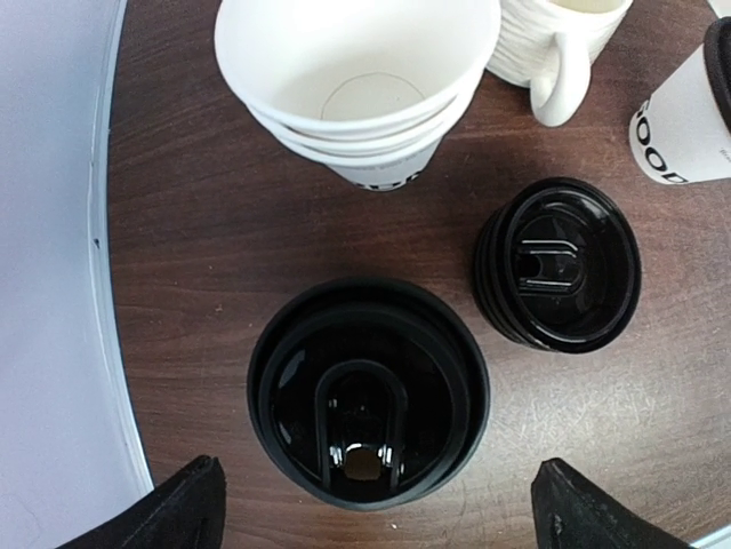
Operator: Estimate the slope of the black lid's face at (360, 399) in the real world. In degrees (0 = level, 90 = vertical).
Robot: 5°
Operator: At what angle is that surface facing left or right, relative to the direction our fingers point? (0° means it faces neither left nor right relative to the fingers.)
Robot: 0°
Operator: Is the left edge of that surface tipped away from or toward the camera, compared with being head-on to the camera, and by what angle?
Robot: 3° away from the camera
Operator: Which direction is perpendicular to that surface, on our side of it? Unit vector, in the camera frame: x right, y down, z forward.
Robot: (-0.03, -0.01, -1.00)
